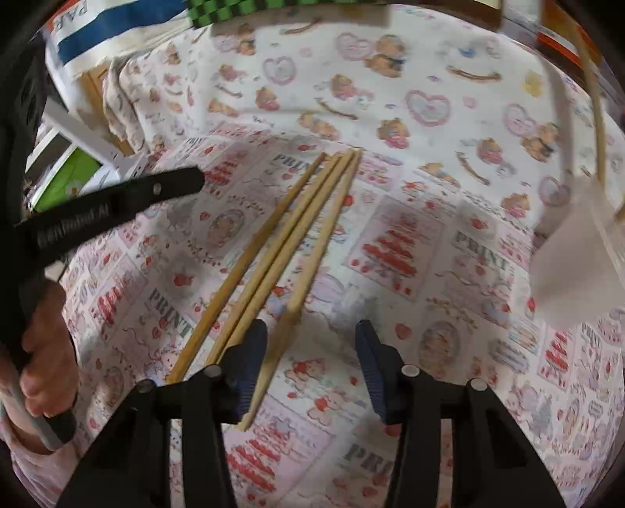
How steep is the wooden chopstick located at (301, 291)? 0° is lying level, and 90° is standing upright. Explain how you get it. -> Ends: upper (359, 151); lower (242, 430)
Axis, lower to upper (right, down, forward): (0.35, -0.83, 0.44)
Up: (-0.08, -0.49, -0.87)
Result: 0 deg
